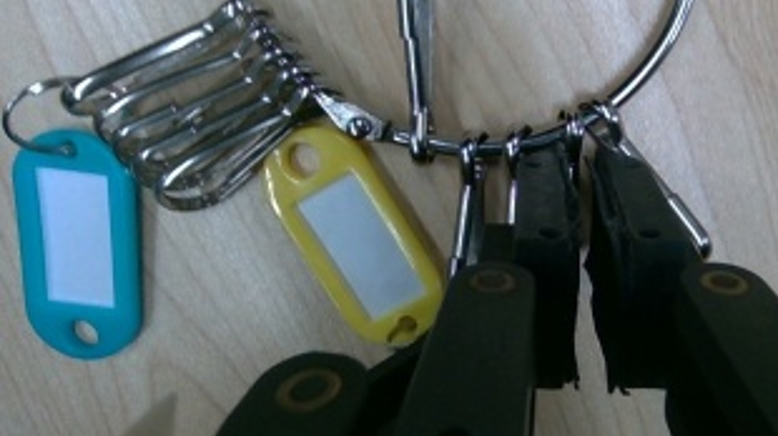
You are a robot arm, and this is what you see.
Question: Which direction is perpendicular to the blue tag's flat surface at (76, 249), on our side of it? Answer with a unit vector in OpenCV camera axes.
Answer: [-0.20, 0.30, -0.93]

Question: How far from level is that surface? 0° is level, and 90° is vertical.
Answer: 1 degree

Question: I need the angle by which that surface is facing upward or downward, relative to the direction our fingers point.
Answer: 6 degrees upward

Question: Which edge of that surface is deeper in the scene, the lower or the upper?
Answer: the lower edge

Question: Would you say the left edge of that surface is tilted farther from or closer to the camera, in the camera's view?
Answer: farther from the camera

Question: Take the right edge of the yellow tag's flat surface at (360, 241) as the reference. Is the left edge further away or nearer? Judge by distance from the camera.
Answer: further away

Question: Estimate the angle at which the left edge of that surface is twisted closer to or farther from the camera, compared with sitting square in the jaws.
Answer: 4 degrees closer to the camera

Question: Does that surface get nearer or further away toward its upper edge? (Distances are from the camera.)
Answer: nearer

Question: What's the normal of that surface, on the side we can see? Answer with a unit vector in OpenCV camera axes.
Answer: [-0.17, 0.27, -0.95]

